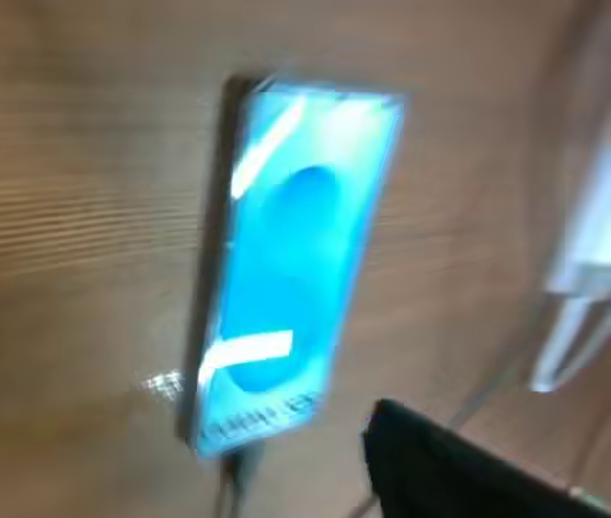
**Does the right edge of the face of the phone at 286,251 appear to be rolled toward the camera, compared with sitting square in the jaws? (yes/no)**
no

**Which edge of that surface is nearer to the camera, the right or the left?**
left

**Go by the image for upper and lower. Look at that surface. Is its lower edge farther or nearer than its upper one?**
farther

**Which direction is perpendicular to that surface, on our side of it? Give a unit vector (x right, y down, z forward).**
x=0.70, y=0.38, z=-0.60

